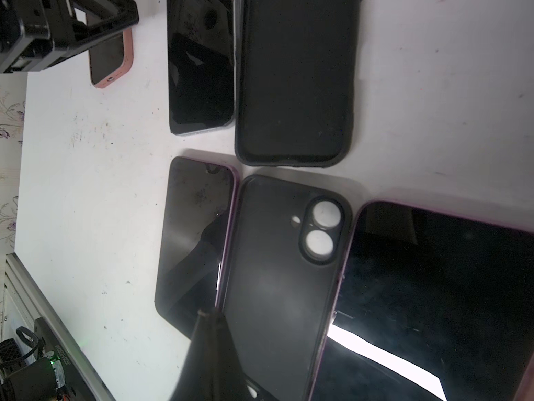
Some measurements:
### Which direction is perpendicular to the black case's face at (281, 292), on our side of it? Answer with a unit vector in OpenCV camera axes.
x=-0.37, y=0.04, z=-0.93

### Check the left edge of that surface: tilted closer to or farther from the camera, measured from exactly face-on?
farther from the camera

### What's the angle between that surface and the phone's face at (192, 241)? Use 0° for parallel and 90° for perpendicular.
1 degree

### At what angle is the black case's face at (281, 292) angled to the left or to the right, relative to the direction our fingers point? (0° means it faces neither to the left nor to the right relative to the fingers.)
39 degrees to the left

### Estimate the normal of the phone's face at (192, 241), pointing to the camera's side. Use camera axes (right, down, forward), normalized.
x=-0.36, y=0.06, z=-0.93

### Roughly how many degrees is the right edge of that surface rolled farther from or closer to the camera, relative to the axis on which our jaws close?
35 degrees closer to the camera

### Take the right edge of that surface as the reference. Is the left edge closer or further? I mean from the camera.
further

